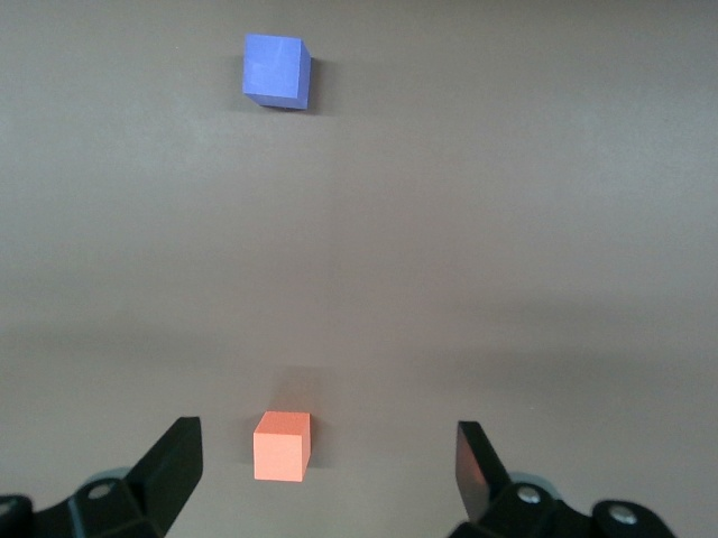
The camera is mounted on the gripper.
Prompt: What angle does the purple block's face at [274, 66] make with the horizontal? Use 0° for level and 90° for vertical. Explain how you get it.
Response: Normal (right, down, forward): [-0.01, 0.30, -0.96]
Up: [-0.05, 0.16, -0.99]
Result: 8°

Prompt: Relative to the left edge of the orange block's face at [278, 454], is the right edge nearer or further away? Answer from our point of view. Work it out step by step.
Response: Normal (right, down, forward): [-0.07, 0.14, -0.99]
Result: nearer

